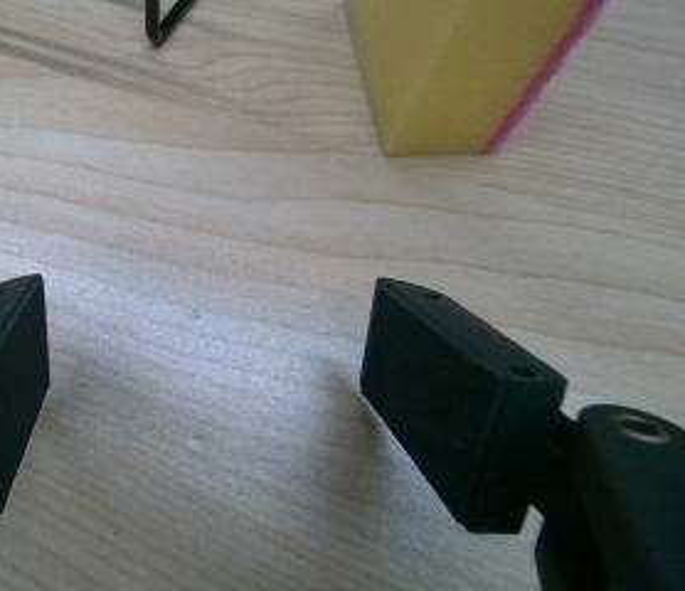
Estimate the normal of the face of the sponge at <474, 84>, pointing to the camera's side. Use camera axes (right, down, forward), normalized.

x=0.15, y=0.88, z=-0.45

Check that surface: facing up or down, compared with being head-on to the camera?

down

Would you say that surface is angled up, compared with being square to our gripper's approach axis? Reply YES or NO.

NO

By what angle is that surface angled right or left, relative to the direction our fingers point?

0°

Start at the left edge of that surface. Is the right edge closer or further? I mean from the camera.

further

